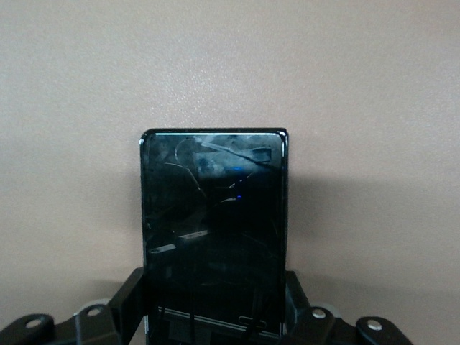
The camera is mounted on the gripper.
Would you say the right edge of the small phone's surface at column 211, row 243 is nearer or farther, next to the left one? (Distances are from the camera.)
nearer
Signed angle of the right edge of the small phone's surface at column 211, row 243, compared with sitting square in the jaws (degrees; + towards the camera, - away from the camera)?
6
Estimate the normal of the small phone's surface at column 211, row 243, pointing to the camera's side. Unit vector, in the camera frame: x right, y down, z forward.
[-0.11, 0.06, -0.99]
